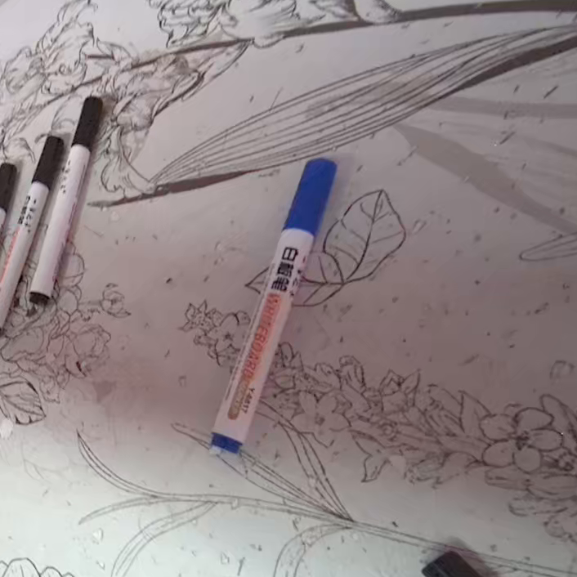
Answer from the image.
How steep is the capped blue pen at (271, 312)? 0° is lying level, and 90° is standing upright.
1°
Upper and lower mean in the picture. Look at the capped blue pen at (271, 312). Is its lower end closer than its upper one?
Yes
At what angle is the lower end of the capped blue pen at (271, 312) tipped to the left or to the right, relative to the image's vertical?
19° to the left
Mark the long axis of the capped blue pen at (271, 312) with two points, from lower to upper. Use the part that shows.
(222, 451) and (325, 159)
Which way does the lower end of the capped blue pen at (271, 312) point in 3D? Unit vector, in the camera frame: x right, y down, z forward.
[-0.28, 0.91, -0.31]
